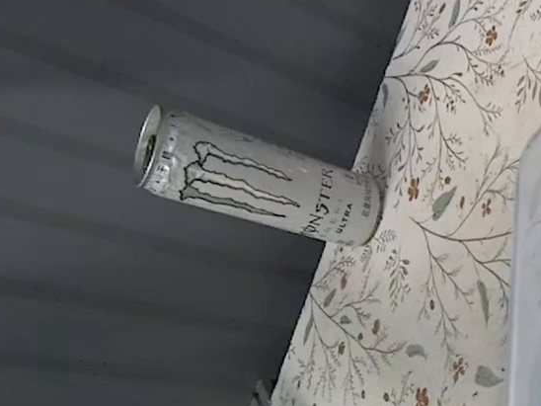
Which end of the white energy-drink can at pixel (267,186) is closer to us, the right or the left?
left
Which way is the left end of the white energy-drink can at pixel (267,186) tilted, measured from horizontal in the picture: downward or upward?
up
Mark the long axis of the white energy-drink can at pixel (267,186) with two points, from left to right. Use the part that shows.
(136,144) and (378,222)
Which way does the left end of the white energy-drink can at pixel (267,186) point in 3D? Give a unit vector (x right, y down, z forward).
[-0.92, -0.27, -0.28]
